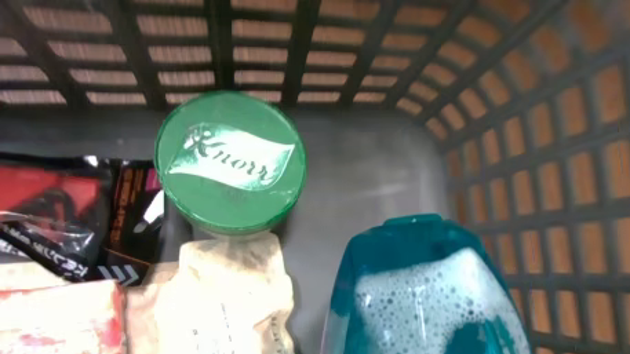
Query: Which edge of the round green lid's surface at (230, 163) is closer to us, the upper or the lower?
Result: the lower edge
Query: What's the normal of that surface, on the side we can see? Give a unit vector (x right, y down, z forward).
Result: x=0.13, y=-0.19, z=-0.97
